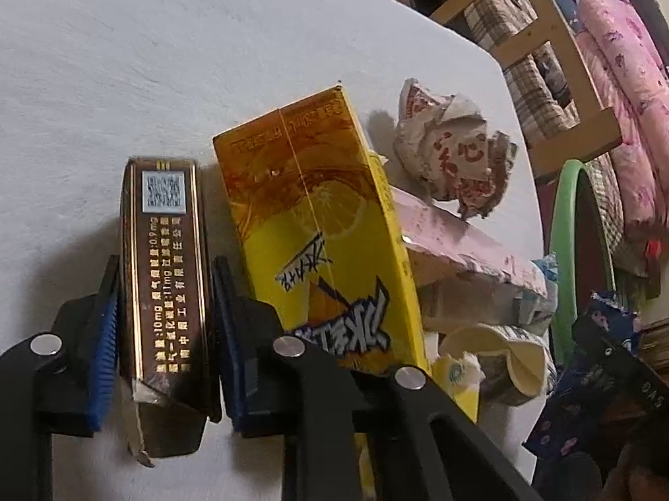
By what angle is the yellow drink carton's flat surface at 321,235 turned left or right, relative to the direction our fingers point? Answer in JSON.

{"direction": "left", "degrees": 38}

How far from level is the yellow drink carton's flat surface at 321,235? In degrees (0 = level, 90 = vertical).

53 degrees

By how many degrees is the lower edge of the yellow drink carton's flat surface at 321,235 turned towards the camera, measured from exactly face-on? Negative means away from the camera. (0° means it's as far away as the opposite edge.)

-3

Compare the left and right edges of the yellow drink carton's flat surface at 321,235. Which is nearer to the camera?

right

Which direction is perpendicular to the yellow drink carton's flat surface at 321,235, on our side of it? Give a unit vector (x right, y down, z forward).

[-0.20, 0.08, -0.98]

